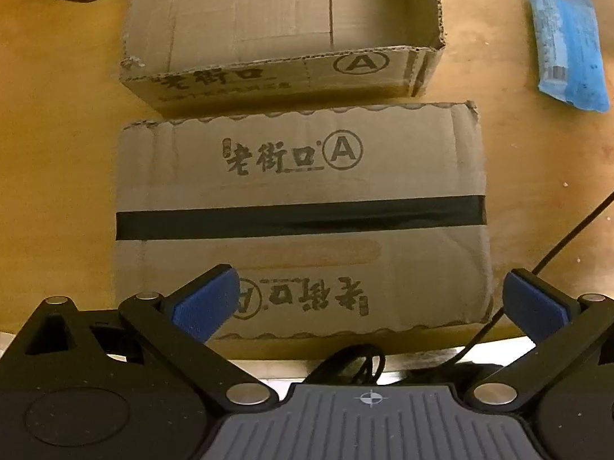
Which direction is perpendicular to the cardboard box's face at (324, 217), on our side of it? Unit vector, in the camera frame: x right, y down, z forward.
[-0.10, -0.05, -0.99]
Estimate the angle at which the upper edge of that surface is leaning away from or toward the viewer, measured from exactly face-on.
5° away
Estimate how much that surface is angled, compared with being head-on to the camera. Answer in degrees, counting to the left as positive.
3
